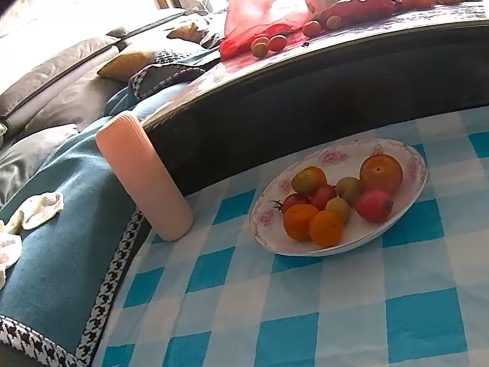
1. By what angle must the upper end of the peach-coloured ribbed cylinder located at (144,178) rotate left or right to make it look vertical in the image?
turn it 32° right
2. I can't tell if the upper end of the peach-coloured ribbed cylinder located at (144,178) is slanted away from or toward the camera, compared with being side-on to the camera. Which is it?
toward the camera
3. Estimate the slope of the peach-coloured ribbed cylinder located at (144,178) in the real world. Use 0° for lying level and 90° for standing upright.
86°
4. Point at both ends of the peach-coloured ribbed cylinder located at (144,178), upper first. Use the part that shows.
(110,120) and (182,235)
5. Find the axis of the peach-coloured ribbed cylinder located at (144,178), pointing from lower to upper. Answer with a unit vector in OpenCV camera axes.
(-0.42, -0.80, -0.42)
